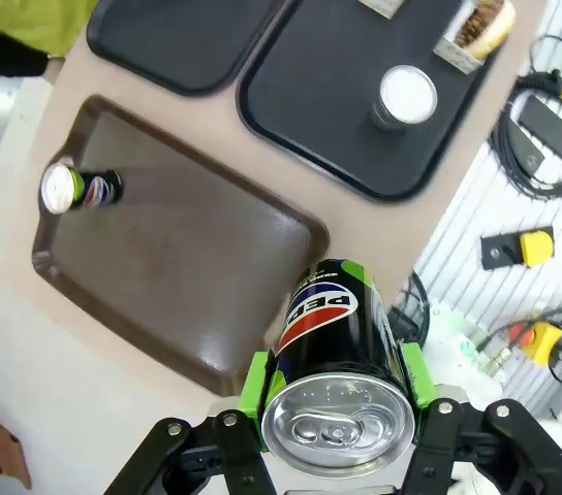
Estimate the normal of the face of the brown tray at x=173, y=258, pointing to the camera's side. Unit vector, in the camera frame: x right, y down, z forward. (-0.11, 0.20, -0.97)
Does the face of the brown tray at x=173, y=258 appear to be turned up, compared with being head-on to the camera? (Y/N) N
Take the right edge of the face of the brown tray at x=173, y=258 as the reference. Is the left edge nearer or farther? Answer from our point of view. Farther.
